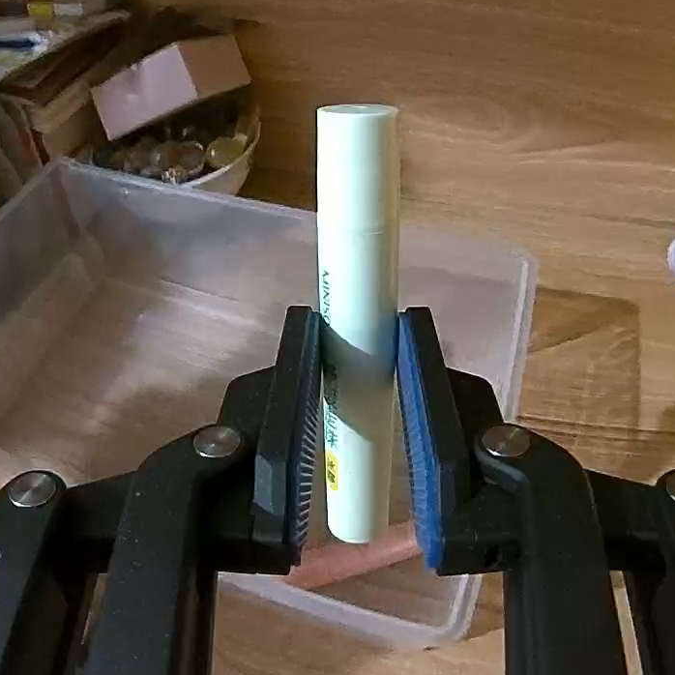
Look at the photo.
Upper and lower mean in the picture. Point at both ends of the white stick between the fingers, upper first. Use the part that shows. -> <358, 105> and <360, 542>
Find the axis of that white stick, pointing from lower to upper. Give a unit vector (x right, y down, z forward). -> (-0.02, -0.88, -0.47)
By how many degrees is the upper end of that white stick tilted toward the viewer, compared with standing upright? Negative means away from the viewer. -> -24
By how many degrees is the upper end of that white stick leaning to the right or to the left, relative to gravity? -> To the right by 2°.
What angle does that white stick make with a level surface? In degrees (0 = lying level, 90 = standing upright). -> 66°.
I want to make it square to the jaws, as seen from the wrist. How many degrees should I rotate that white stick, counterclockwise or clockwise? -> Turn it clockwise by 1°.
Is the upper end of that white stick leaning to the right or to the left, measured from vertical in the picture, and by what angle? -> 0°.
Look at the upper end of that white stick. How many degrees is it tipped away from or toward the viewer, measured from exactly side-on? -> Toward the viewer by 31°.
